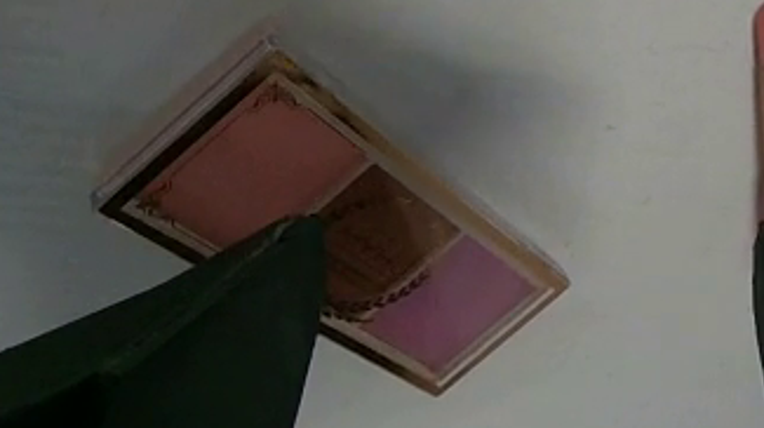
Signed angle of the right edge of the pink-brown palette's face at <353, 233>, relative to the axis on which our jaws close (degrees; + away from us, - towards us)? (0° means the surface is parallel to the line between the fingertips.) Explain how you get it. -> Normal (right, down, forward): [0.28, 0.62, -0.74]
Line between the fingertips: [0.98, 0.01, -0.21]
Result: 25
